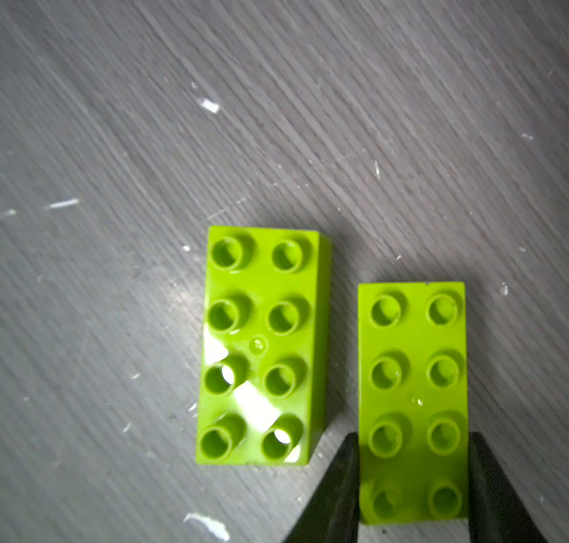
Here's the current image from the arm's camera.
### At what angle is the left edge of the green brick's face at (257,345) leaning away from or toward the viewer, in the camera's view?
24 degrees away

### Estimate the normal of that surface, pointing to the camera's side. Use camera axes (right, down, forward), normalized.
[-0.34, -0.04, -0.94]

